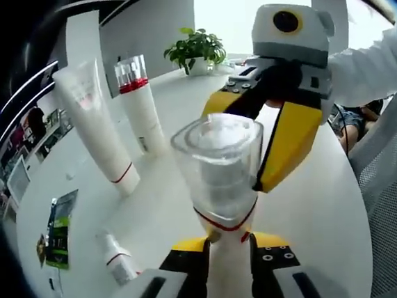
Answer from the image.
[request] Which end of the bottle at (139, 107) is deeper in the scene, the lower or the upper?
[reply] Lower
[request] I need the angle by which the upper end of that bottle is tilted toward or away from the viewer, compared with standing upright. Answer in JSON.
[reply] {"direction": "away", "degrees": 5}
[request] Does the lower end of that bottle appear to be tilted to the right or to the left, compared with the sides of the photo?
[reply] Right
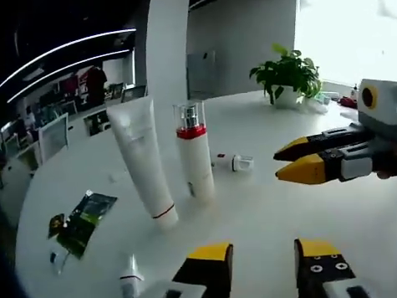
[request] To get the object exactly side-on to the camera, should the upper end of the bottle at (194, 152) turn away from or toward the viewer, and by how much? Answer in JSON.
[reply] {"turn": "away", "degrees": 23}
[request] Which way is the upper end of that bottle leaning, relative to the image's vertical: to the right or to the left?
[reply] Left
